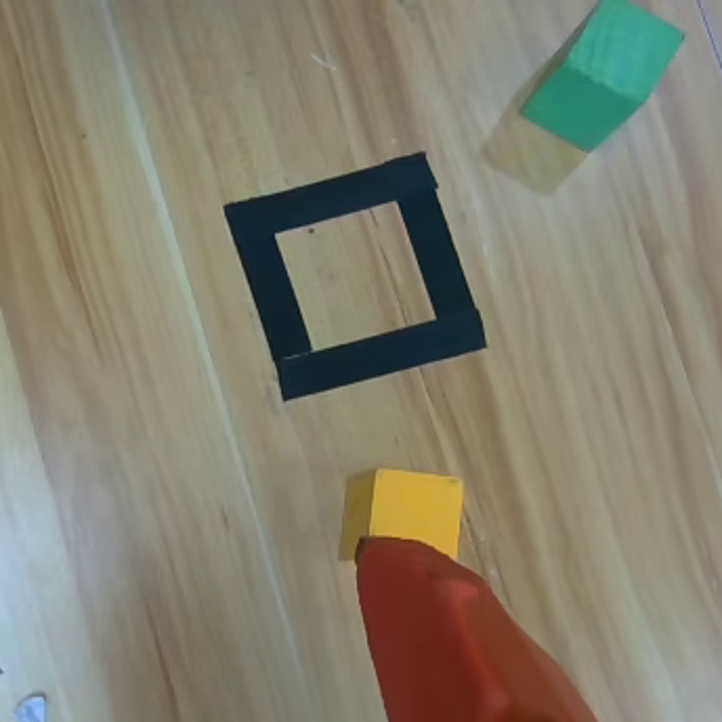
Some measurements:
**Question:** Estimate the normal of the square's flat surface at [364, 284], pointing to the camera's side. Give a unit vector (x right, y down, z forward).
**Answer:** x=0.28, y=-0.26, z=-0.93

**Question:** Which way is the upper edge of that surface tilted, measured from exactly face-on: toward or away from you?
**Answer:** away

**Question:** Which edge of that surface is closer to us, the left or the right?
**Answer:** the left edge

